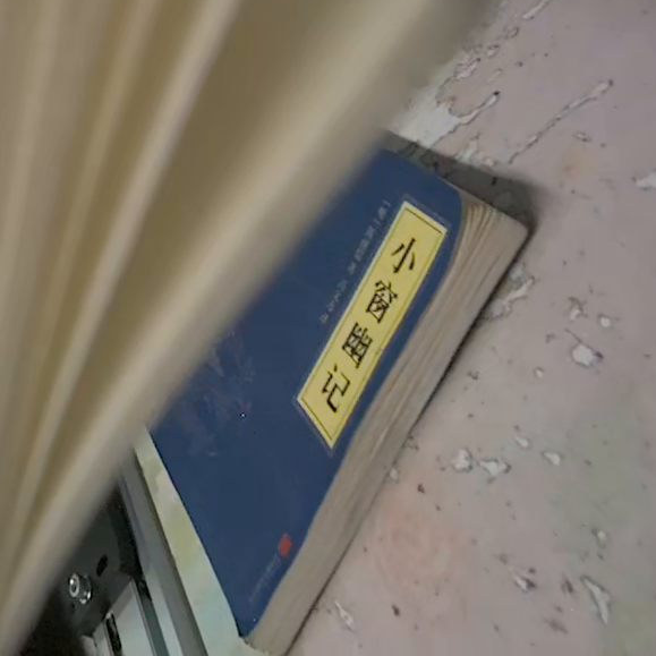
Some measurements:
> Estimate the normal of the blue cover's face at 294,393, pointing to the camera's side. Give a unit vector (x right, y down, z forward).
x=-0.74, y=-0.30, z=-0.60
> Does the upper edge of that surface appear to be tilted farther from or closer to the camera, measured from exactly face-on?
Farther.
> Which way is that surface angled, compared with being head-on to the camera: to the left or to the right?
Left.
